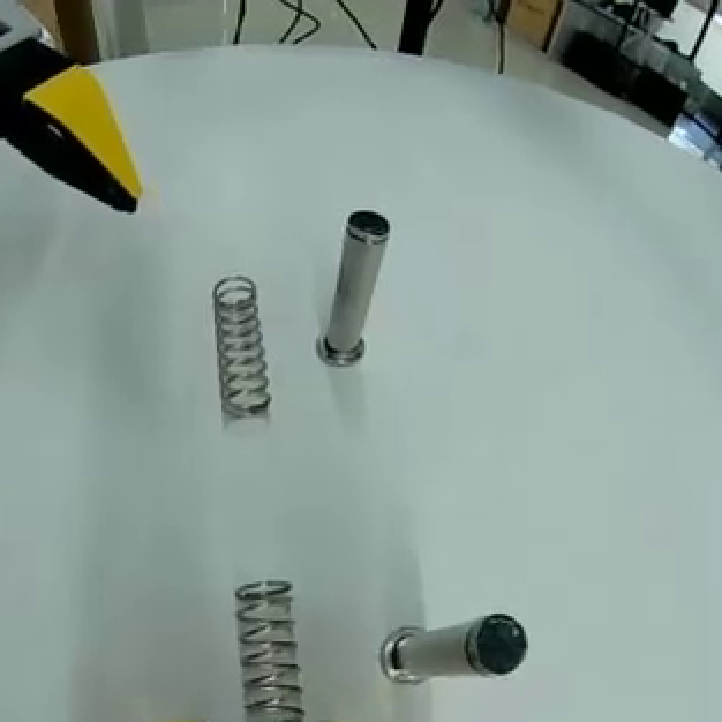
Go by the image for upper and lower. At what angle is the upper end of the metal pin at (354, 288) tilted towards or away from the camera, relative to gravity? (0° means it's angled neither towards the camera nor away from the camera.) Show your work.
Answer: Ends: upper (370, 211); lower (337, 366)
Axis, lower to upper (right, down, forward): x=0.17, y=-0.56, z=-0.81
Up: x=0.20, y=-0.63, z=-0.75
Result: towards by 5 deg
